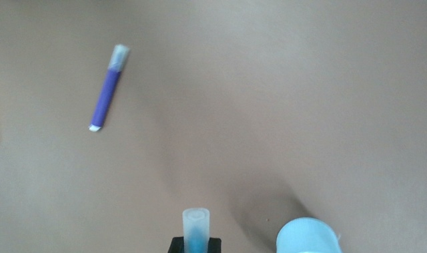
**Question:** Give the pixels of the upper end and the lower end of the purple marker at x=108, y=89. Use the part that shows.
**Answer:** x=122, y=45 and x=94, y=131

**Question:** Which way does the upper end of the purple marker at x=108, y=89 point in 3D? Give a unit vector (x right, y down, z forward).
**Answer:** [0.42, -0.90, -0.14]

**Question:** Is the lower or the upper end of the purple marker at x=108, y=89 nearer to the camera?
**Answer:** Upper

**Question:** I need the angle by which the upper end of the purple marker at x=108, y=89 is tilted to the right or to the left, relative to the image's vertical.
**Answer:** Right by 18 deg

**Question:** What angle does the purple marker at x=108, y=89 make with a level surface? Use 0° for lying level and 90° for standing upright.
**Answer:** 1 deg

